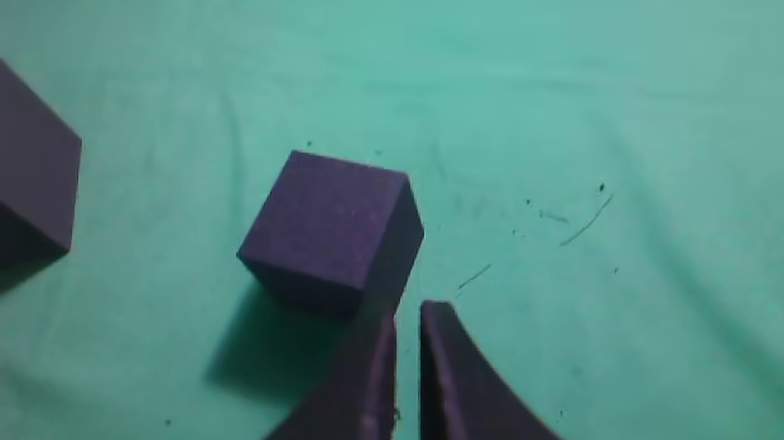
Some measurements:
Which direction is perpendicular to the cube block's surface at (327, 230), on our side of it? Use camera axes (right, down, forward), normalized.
x=-0.18, y=-0.51, z=-0.84
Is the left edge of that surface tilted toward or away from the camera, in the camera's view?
away
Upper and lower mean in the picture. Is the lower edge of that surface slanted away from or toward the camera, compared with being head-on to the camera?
toward
